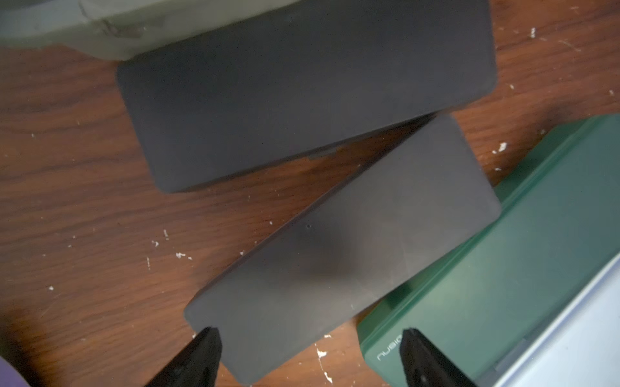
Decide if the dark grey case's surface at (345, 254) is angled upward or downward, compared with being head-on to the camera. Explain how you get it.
Normal (right, down, forward): [-0.02, 0.11, -0.99]
Result: down
